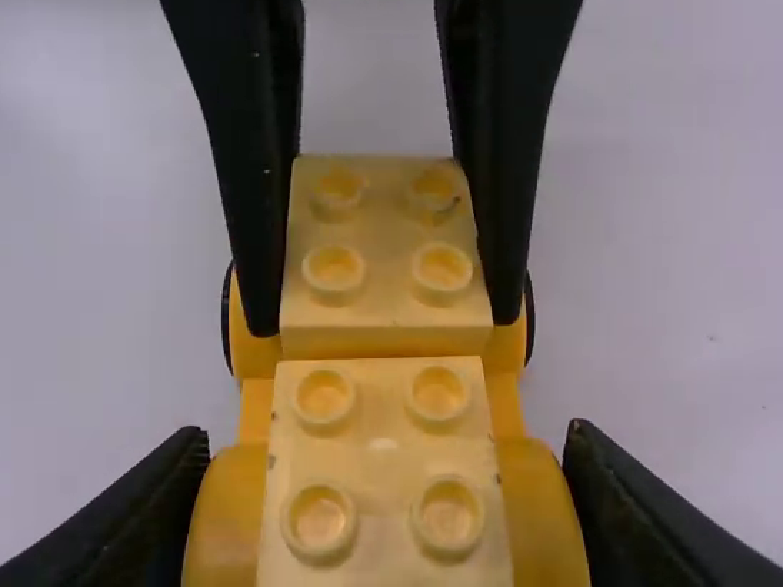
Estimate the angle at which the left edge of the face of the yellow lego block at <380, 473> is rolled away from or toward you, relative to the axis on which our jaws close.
1° toward.
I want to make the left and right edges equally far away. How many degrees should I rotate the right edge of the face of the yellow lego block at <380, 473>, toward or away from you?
Turn it 1° toward me.
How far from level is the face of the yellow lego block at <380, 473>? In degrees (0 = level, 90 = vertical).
4°.
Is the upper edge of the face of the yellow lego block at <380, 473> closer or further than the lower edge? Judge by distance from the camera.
Further.
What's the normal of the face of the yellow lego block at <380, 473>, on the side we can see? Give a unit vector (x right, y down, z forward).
(0.03, -0.52, -0.85)
